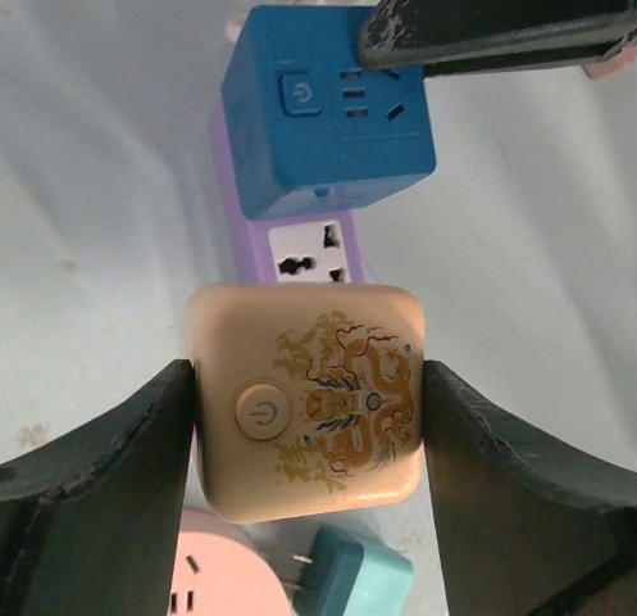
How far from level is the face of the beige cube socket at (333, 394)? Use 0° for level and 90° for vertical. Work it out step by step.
Normal (right, down, forward): [0.24, 0.01, -0.97]
Up: [0.39, -0.03, -0.92]
Result: 9 deg.
